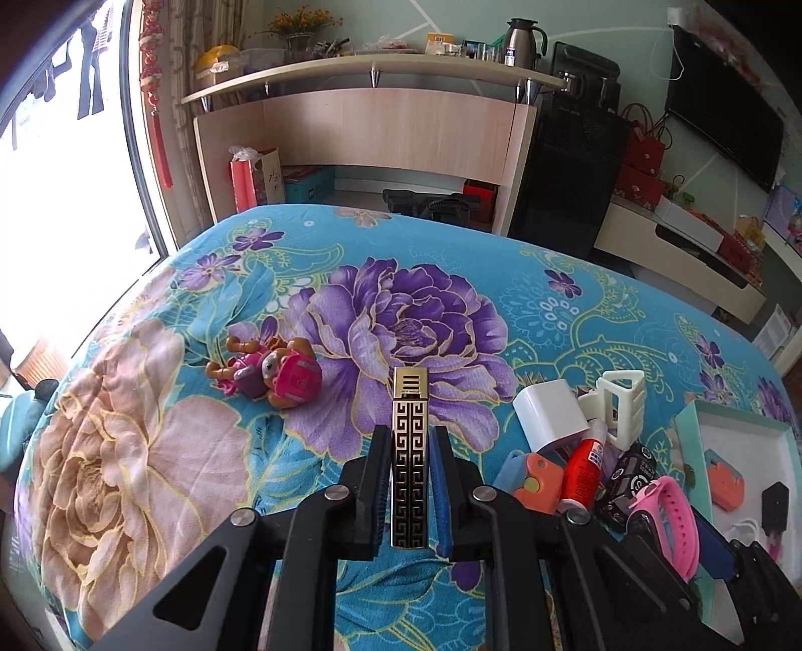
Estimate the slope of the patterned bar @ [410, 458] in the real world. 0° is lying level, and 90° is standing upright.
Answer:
7 degrees
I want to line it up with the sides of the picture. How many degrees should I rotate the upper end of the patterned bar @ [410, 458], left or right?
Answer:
turn it right by 1 degree
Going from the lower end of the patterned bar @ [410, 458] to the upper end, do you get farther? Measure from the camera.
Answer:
yes
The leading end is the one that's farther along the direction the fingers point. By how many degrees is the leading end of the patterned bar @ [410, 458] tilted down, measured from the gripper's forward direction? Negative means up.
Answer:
-42
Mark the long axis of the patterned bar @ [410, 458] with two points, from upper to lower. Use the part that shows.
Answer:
[409, 367] and [410, 548]
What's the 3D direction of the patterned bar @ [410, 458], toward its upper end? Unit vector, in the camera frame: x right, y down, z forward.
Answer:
[0.00, -0.79, 0.62]
